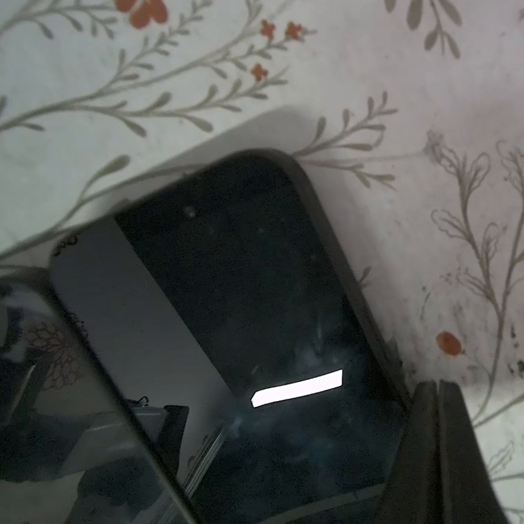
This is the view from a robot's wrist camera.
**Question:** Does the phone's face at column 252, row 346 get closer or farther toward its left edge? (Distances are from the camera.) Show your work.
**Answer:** Normal (right, down, forward): (-0.43, 0.33, -0.84)
Result: Farther.

